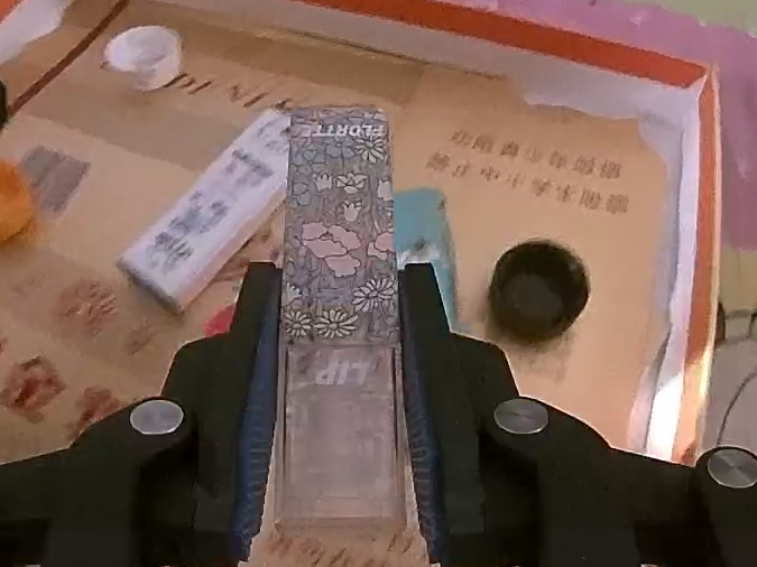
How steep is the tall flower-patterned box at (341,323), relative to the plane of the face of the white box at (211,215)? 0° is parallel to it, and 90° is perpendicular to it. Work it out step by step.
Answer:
Ends: upper (339,106); lower (343,537)
Axis, lower to upper (right, down, forward): (-0.03, -0.95, 0.32)
Other normal: (0.04, -0.41, -0.91)
Result: 6 deg
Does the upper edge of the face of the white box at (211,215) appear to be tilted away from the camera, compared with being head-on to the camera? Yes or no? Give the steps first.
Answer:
Normal (right, down, forward): (0.04, -0.41, -0.91)
Result: yes
